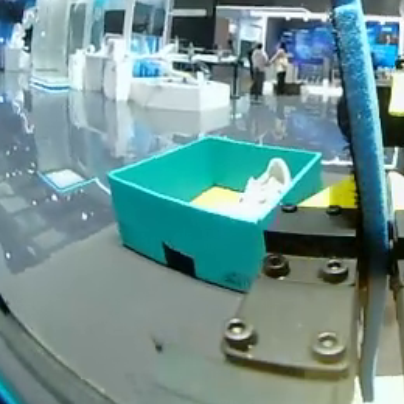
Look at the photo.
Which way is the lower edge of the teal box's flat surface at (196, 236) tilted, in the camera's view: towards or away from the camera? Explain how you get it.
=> Normal (right, down, forward): (-0.54, 0.39, -0.75)
Result: Away.
